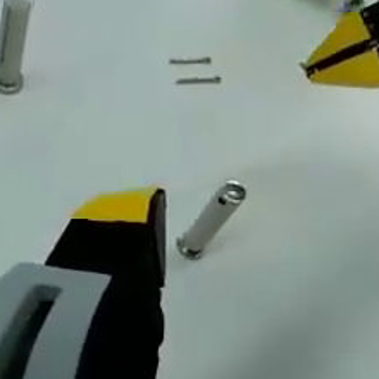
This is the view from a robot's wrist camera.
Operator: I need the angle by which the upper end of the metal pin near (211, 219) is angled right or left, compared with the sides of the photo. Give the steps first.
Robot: Ends: upper (239, 183); lower (182, 255)
Result: Right by 39°.
